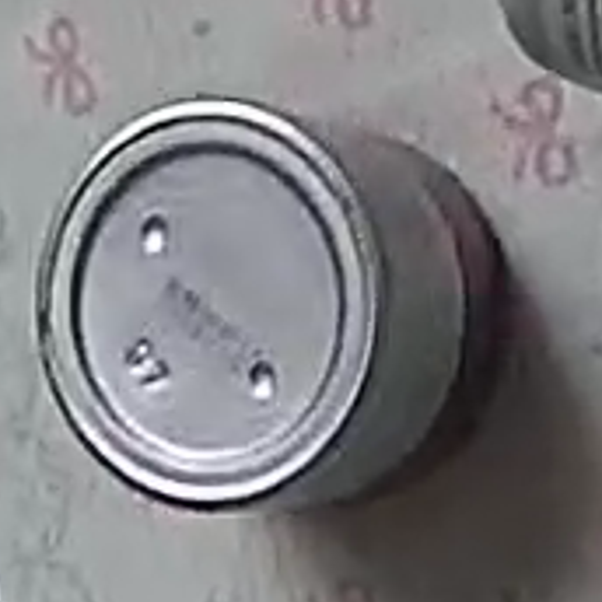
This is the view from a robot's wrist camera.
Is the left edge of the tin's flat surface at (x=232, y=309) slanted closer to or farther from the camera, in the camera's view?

farther from the camera

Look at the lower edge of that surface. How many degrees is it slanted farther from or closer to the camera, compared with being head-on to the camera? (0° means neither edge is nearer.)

0°

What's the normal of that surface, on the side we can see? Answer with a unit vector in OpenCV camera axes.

x=-0.45, y=0.00, z=-0.89

